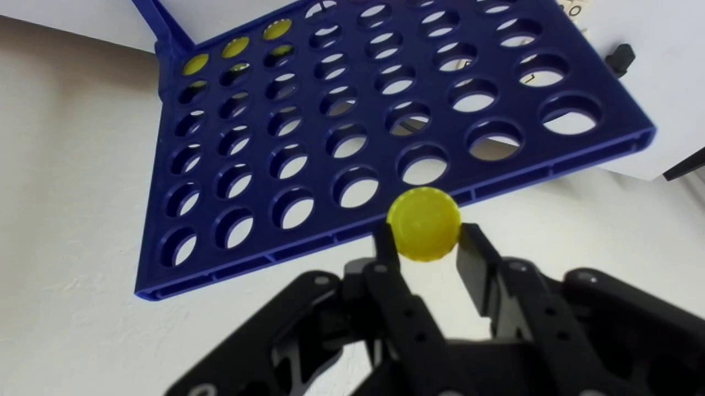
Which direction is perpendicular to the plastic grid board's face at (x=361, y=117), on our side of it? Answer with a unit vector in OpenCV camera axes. x=-0.34, y=-0.48, z=-0.81
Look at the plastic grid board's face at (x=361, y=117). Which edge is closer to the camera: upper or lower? Lower.
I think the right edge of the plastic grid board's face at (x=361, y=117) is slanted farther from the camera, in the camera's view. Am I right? No.
